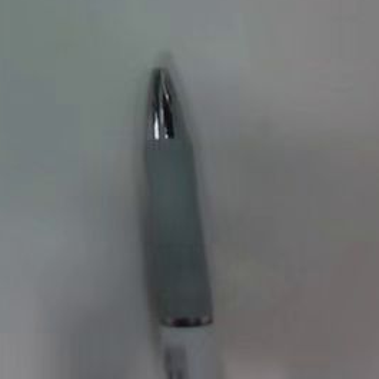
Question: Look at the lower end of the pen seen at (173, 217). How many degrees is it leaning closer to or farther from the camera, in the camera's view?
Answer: 2° farther from the camera

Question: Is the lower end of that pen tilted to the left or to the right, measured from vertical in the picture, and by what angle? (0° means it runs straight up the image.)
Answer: 5° to the right

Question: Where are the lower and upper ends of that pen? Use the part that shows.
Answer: (188, 378) and (159, 69)

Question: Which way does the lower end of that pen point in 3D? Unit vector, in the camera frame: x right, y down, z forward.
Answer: (0.07, 1.00, 0.00)

